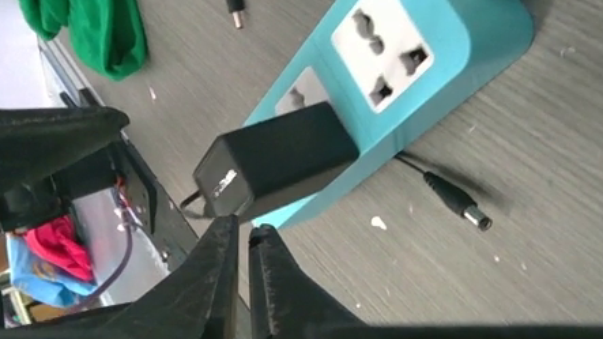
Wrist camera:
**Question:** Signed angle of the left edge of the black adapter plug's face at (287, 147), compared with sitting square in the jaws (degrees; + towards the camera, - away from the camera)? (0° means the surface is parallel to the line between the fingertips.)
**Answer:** 20

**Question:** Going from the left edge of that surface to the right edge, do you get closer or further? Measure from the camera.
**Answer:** Further.

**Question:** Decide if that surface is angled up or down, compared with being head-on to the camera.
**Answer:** Up.

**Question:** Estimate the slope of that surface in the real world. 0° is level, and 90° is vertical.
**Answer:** 86 degrees.

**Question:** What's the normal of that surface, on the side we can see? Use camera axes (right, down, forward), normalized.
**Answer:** x=0.40, y=-0.46, z=-0.79

